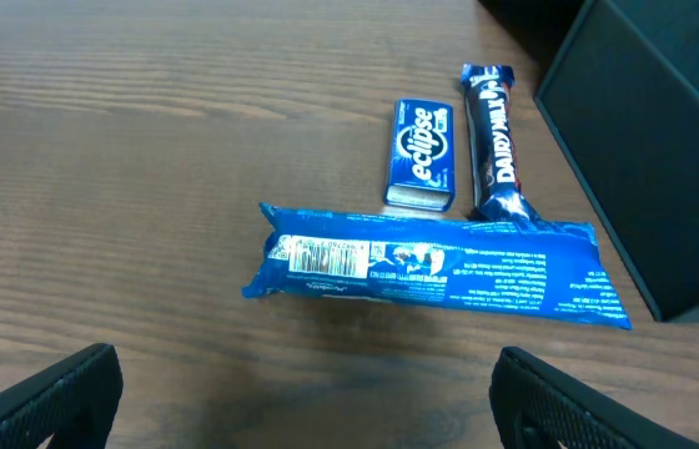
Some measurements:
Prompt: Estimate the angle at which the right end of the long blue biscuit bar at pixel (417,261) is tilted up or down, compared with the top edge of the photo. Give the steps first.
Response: Ends: right (633,279); left (247,247)
Result: 5° down

